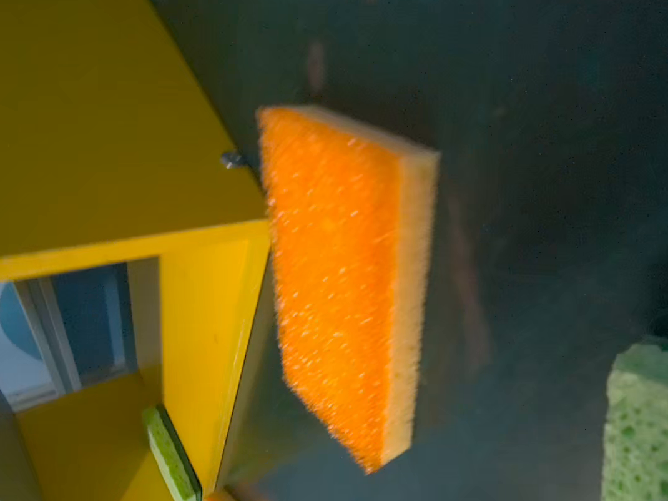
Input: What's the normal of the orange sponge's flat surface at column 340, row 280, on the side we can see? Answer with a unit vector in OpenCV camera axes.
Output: (-0.83, 0.22, -0.52)
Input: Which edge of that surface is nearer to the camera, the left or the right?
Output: The right edge.
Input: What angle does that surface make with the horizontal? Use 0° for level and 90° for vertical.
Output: 2°.
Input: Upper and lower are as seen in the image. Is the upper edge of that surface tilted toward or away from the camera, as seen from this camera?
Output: Toward the camera.
